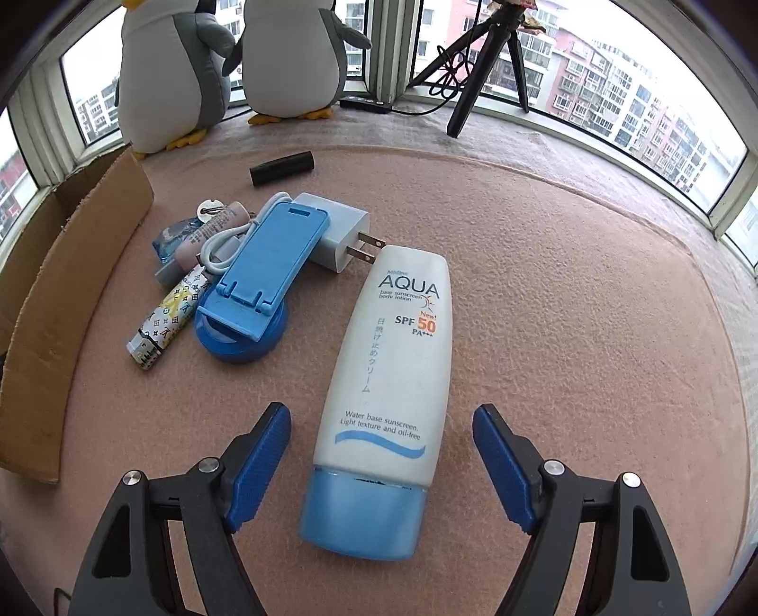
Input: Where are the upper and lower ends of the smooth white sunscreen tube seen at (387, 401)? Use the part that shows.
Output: (415, 241) and (354, 557)
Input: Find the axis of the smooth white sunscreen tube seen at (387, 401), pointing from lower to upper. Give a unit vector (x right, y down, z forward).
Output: (0.19, -0.80, 0.56)
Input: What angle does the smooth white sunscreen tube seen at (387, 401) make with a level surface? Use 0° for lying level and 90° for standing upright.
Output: 2°.
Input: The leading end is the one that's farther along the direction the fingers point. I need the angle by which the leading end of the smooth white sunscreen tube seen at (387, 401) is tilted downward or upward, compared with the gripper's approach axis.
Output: Up by 44°.
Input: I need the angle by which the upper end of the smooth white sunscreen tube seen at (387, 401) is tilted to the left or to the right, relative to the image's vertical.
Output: Right by 11°.
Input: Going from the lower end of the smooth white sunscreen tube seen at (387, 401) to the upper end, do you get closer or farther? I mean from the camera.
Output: Farther.
